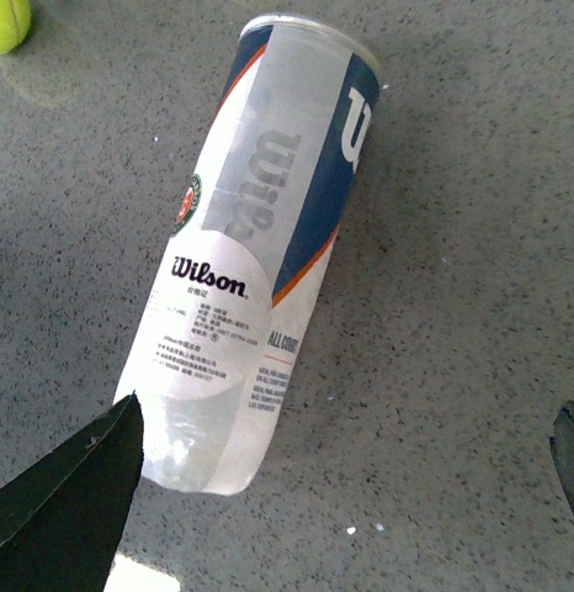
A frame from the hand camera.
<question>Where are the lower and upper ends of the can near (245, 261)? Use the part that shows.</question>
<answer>(172, 488) and (322, 24)</answer>
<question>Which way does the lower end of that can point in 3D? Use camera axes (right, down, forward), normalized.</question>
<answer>x=-0.29, y=0.95, z=-0.14</answer>
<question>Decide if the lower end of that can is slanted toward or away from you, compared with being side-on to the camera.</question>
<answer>toward</answer>
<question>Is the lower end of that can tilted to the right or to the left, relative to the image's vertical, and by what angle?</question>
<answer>left by 18°</answer>
